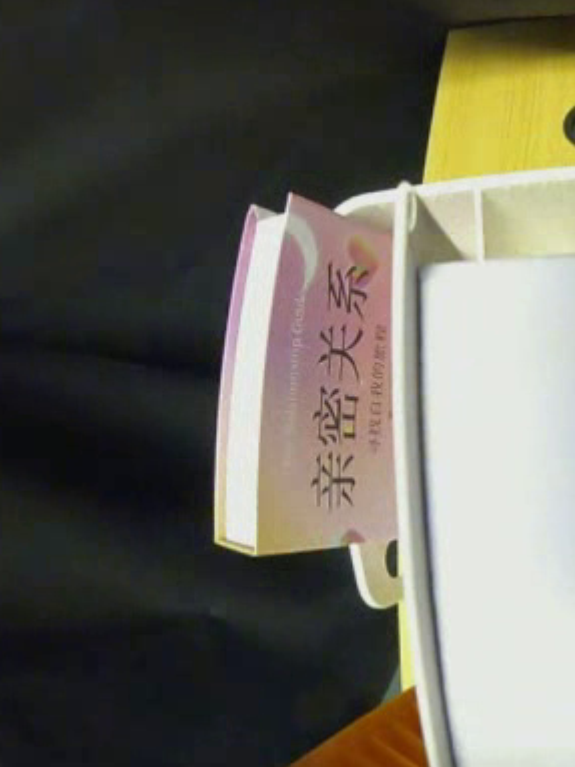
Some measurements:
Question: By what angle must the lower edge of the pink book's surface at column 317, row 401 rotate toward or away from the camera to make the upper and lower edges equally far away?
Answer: 0 deg

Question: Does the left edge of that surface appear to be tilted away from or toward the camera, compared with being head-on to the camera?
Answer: Toward

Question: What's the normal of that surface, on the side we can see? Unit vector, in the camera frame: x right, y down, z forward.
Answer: (0.65, -0.02, -0.76)

